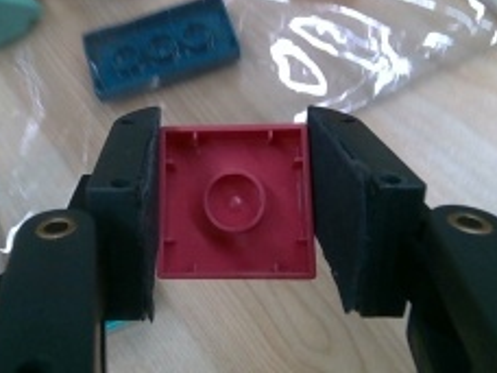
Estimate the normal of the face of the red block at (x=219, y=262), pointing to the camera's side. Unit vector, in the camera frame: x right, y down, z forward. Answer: [0.05, -0.13, -0.99]
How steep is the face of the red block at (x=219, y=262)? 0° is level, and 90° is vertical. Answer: 8°
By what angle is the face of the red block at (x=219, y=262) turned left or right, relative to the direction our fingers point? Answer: left by 5°
